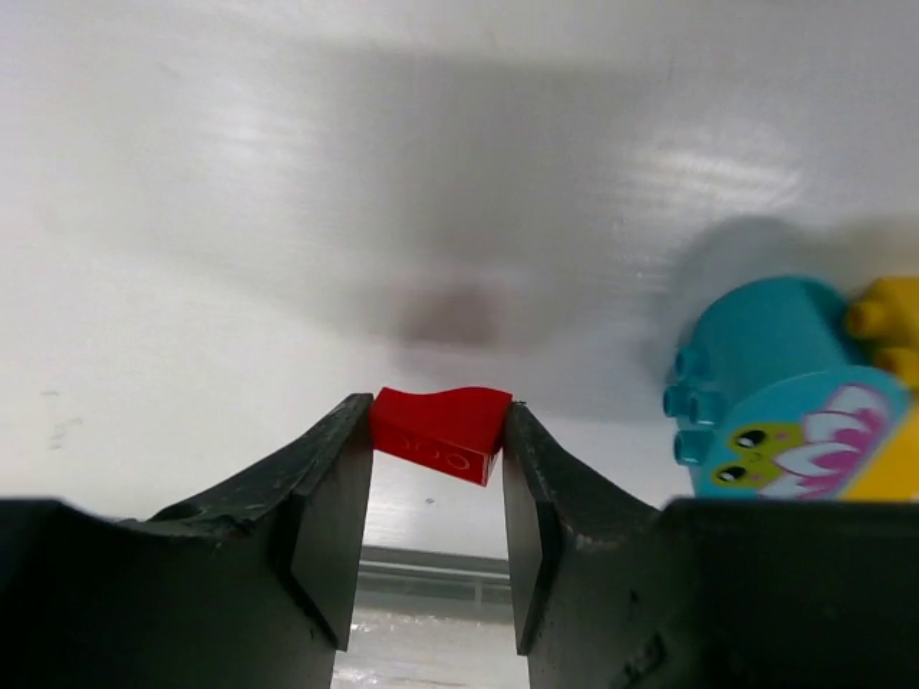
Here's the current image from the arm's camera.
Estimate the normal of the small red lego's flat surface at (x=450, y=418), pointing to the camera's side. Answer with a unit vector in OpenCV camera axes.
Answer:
x=0.08, y=-0.70, z=-0.71
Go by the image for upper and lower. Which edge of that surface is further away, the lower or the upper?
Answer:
upper
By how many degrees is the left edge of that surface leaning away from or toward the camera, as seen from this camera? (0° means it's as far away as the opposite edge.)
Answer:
toward by 5 degrees
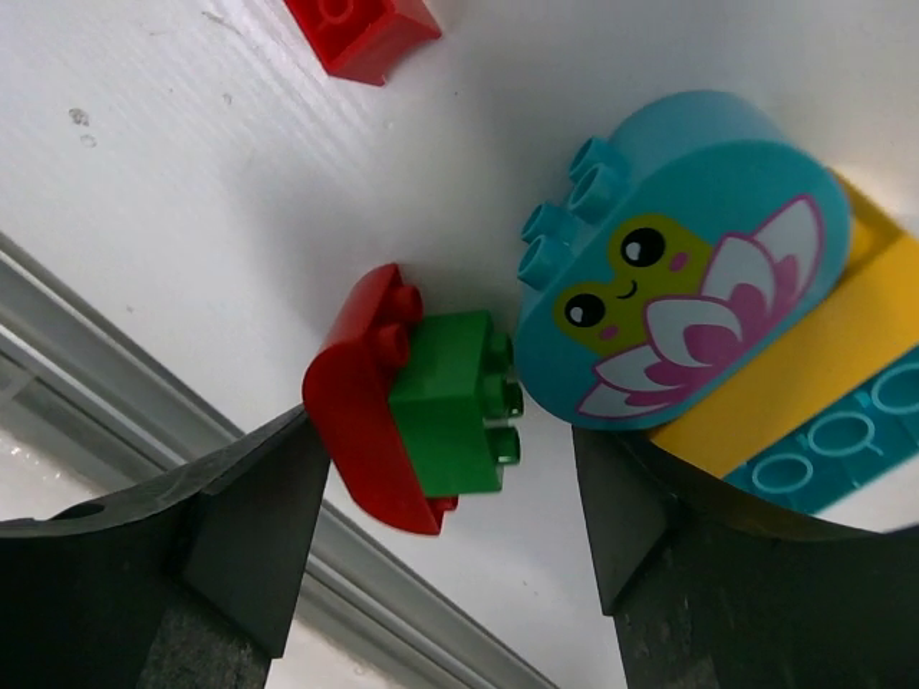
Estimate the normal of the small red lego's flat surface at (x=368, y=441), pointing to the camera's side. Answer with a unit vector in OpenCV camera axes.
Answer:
x=-0.11, y=0.59, z=-0.80
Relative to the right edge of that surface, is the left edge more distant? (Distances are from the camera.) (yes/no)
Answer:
yes
